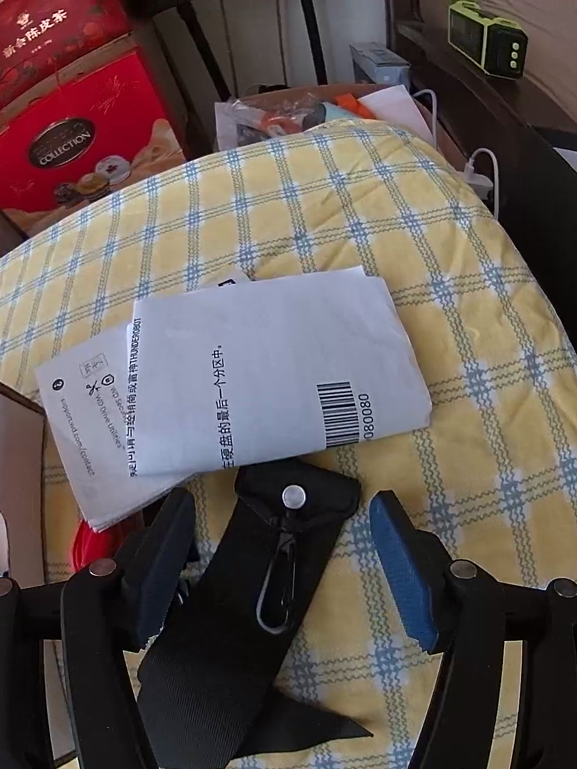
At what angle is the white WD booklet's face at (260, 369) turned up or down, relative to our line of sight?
33° up
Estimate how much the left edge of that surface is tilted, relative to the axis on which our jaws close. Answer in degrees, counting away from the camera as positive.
-4
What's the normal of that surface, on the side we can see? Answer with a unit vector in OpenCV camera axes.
[0.09, -0.51, -0.86]
